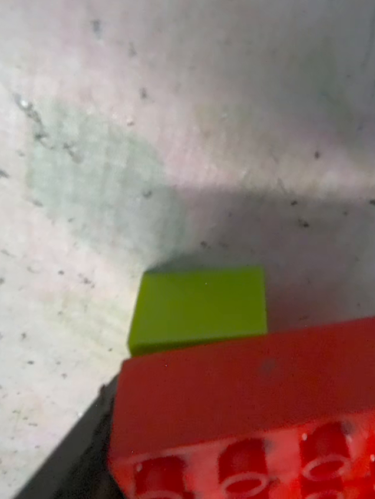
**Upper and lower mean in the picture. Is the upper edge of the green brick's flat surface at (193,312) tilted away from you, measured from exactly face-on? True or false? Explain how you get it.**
Normal (right, down, forward): x=-0.12, y=-0.67, z=-0.73
Result: true

